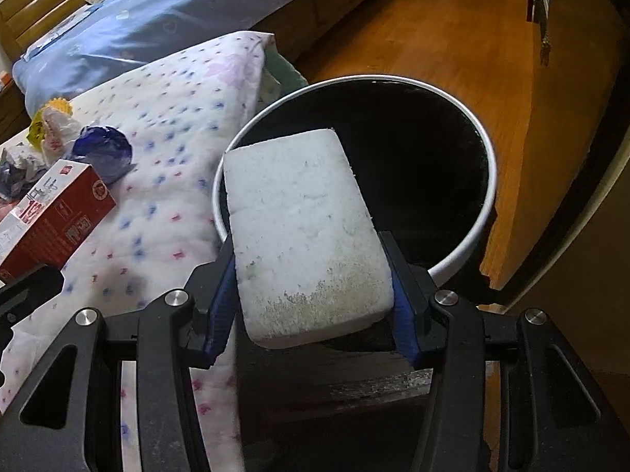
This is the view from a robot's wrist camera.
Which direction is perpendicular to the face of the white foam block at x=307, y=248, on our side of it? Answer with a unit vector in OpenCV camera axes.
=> x=-0.08, y=-0.46, z=-0.88
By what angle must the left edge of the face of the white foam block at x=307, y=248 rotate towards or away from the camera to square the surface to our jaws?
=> turn it 6 deg towards the camera
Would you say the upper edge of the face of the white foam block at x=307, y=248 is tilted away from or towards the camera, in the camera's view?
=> away
